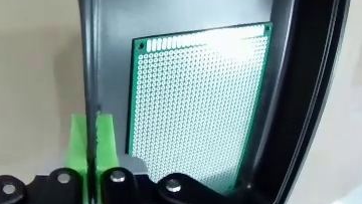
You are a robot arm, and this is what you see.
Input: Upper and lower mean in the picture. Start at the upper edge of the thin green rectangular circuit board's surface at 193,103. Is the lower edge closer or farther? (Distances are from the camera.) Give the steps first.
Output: Normal (right, down, forward): (0.44, 0.53, -0.73)
Result: Farther
